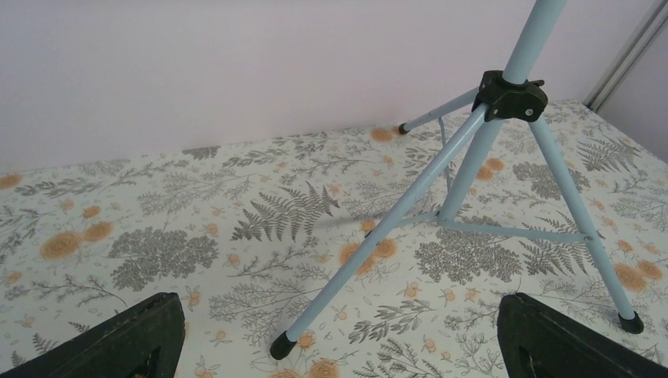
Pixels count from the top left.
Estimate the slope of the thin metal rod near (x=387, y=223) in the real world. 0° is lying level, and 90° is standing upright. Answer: 45 degrees
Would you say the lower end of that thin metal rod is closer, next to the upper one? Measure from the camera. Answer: no
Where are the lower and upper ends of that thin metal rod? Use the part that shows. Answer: (x=288, y=339) and (x=487, y=106)
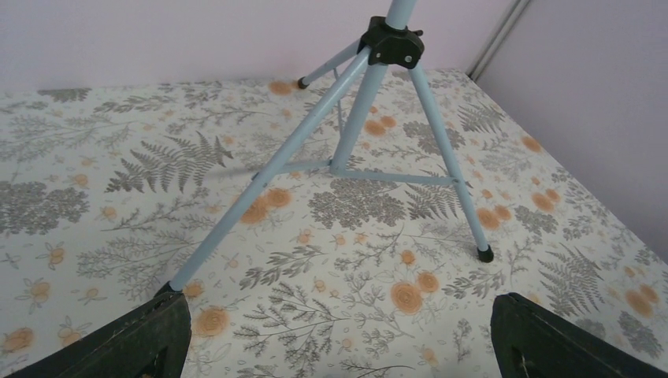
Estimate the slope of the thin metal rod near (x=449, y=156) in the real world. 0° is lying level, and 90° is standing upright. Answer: 45 degrees
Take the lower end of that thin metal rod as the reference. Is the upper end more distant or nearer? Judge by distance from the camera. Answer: nearer
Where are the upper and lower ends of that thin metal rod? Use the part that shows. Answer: (x=414, y=64) and (x=484, y=250)
